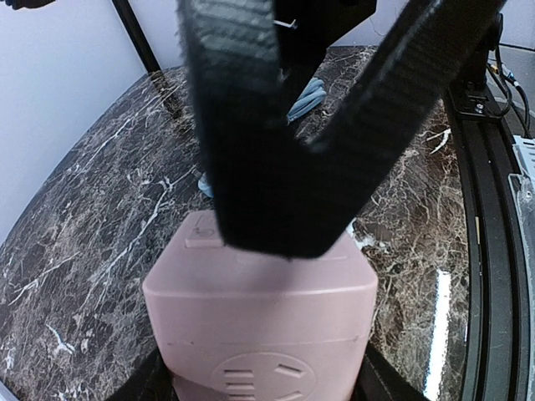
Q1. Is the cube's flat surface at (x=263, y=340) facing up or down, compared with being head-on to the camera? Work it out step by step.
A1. Normal (right, down, forward): x=0.00, y=0.22, z=-0.98
Result: down

